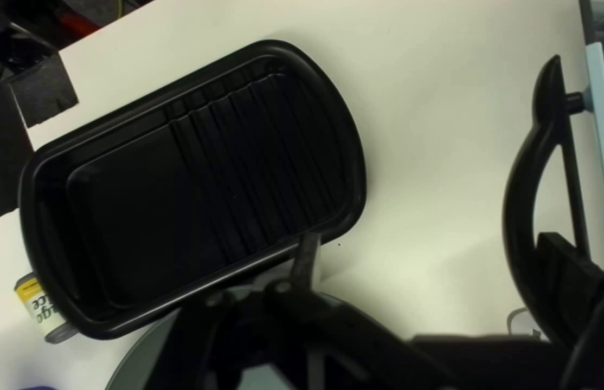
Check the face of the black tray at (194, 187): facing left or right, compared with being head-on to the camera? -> left
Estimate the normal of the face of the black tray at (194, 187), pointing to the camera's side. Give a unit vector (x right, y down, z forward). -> (-0.21, -0.06, -0.98)
